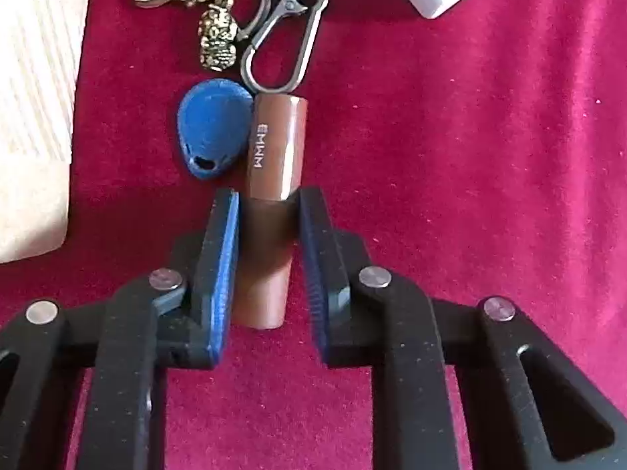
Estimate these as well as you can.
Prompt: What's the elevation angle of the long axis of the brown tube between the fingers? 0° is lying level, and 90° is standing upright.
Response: 1 deg

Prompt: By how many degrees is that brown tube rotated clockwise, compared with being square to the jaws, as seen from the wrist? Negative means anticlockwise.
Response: 8

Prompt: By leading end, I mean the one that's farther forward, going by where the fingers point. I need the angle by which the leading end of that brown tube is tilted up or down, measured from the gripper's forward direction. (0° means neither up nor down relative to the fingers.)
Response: Up by 65 deg

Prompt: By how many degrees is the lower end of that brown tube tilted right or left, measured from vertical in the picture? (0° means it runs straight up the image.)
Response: Left by 7 deg

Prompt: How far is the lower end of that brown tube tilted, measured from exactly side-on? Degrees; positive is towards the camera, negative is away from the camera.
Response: -7

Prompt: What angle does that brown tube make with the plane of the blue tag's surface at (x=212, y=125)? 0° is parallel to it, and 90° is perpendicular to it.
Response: 1 deg

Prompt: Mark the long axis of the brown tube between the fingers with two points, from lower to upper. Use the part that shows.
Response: (x=254, y=328) and (x=284, y=94)

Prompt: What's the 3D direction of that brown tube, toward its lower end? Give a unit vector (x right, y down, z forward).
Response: x=-0.12, y=0.98, z=0.15

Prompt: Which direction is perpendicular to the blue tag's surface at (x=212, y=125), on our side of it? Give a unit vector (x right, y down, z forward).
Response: x=0.01, y=0.16, z=-0.99

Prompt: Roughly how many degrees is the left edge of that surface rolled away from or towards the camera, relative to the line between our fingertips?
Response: Away by 6 deg

